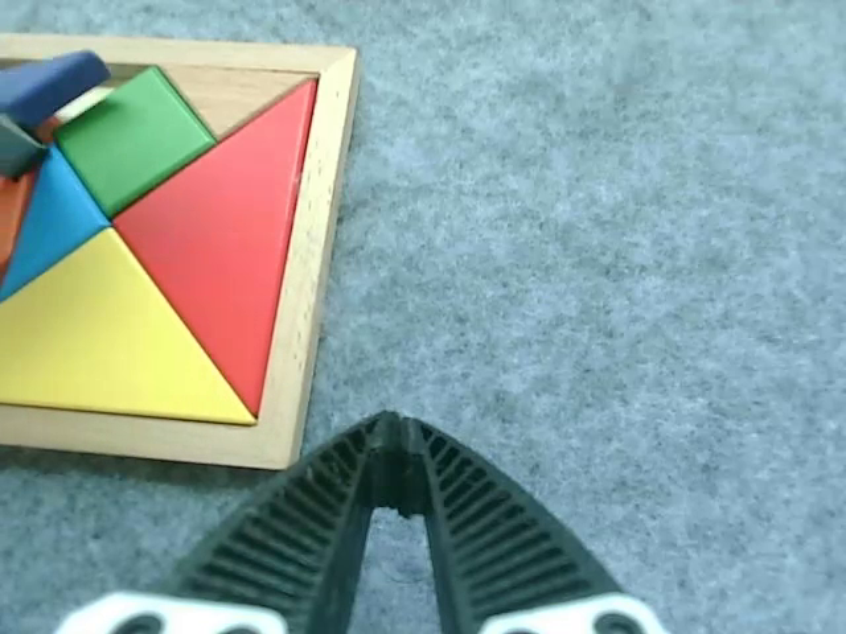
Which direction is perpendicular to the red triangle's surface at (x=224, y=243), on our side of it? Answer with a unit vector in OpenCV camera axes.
(-0.04, -0.29, -0.96)
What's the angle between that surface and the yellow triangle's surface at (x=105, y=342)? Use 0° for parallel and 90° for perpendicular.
1 degree
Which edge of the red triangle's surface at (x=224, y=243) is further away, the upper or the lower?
the upper edge
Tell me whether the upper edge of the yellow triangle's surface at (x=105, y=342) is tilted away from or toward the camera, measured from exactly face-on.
away from the camera
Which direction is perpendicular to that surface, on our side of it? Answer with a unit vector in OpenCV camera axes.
(-0.05, -0.27, -0.96)
